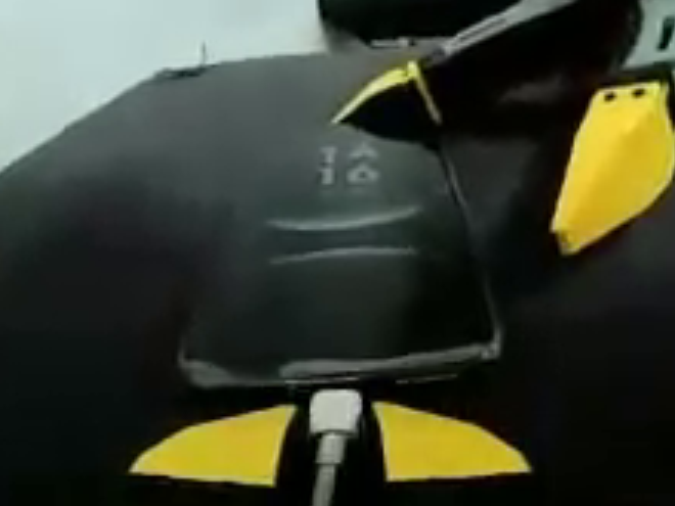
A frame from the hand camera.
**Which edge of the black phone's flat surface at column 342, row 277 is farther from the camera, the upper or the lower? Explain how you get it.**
Normal (right, down, forward): [-0.12, -0.86, -0.50]
Result: upper

